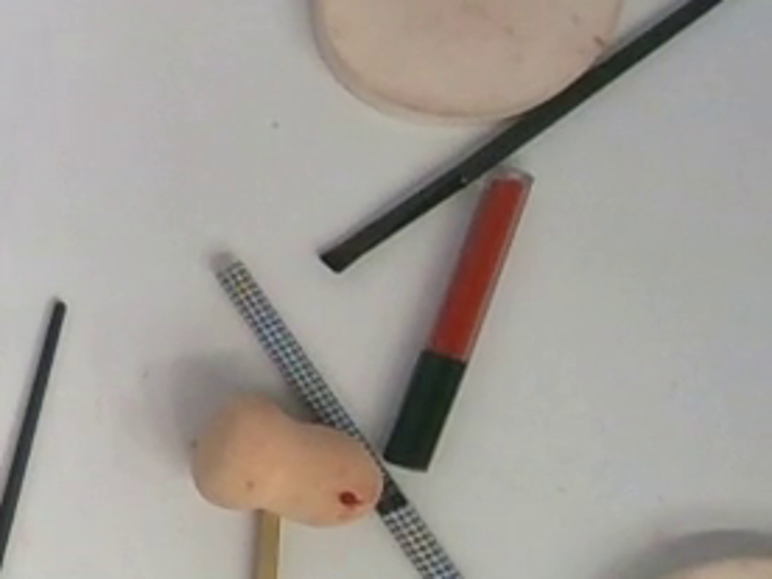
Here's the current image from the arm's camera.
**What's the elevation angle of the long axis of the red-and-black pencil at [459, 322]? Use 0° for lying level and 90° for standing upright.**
1 deg

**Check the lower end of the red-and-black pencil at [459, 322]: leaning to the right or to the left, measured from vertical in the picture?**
to the left

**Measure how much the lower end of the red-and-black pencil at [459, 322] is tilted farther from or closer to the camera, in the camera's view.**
closer to the camera by 14 deg

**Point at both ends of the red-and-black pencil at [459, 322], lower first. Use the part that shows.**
[403, 467] and [517, 171]

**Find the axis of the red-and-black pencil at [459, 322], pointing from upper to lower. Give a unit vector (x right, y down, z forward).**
(-0.29, 0.92, -0.25)

